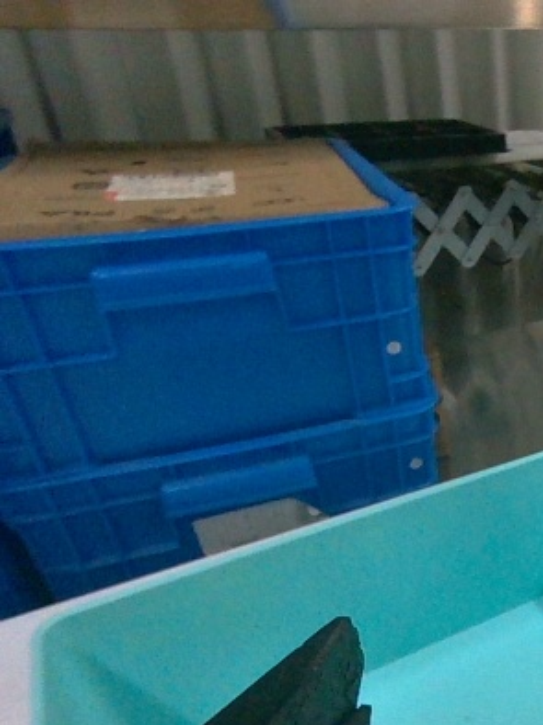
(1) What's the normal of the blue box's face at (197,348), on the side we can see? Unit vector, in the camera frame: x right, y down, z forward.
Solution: (0.08, 0.38, -0.92)
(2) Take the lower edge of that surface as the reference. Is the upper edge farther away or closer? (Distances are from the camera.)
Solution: closer
